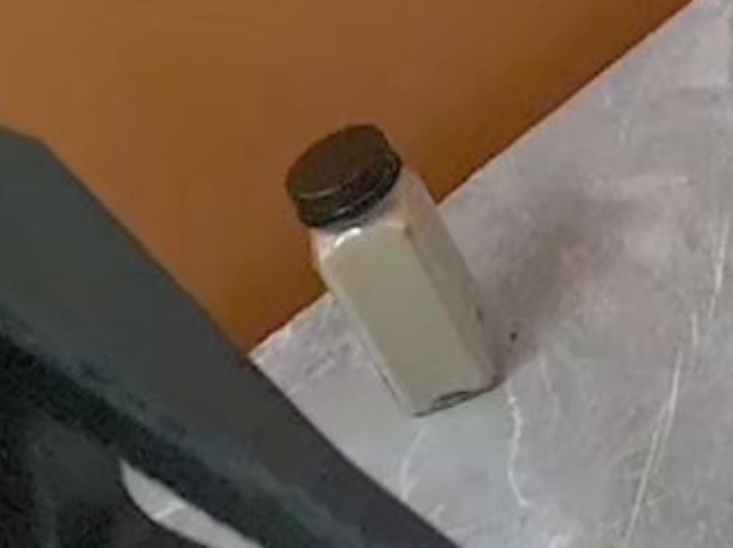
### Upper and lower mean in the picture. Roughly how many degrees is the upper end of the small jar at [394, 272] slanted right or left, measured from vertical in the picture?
27 degrees left

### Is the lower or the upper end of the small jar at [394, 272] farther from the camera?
the lower end

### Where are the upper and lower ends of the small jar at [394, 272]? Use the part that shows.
[326, 137] and [461, 403]

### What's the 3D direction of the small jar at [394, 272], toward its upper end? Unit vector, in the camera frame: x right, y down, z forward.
x=-0.42, y=-0.77, z=-0.48

